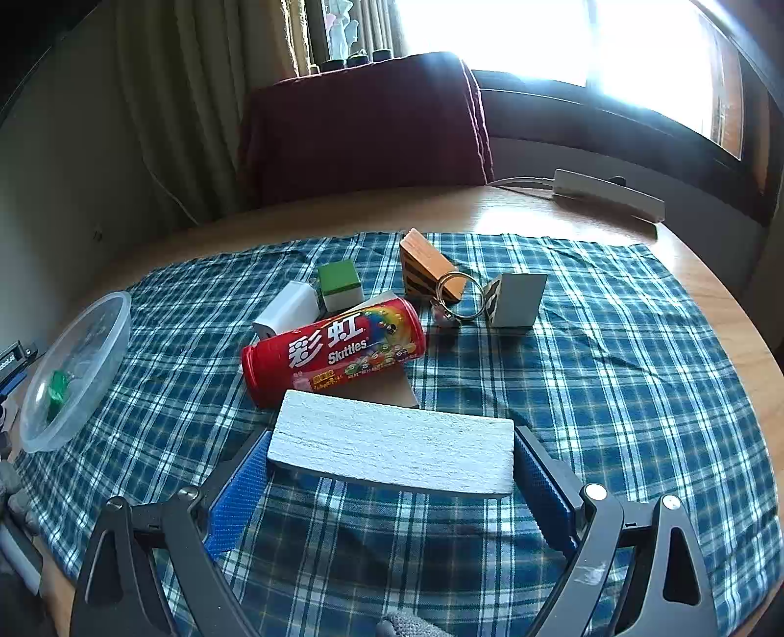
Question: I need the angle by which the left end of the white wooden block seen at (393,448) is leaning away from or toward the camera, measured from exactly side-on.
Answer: away by 2°

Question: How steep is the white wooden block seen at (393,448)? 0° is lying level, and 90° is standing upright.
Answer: 7°

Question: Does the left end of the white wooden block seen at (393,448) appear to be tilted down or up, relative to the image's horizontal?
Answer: up

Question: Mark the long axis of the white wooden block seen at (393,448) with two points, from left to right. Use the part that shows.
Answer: (273,424) and (516,459)

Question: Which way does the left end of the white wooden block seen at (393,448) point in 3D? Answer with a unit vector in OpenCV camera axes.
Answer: x=-0.99, y=-0.12, z=0.09

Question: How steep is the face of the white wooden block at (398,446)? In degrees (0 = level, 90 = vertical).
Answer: 10°

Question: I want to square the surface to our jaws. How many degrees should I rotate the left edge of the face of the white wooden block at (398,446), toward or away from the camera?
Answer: turn it away from the camera by 1°

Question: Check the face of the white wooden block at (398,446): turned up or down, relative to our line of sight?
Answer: up

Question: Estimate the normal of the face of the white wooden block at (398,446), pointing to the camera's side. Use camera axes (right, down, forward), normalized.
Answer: x=0.01, y=-0.67, z=-0.75

